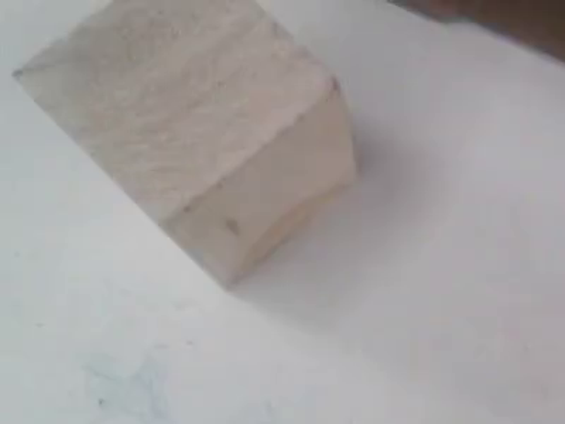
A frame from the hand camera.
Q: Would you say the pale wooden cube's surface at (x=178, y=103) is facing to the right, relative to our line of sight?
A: No.
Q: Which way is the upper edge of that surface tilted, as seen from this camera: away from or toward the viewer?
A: Away.
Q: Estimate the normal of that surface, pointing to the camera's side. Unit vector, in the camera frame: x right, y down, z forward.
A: [-0.16, -0.37, -0.91]
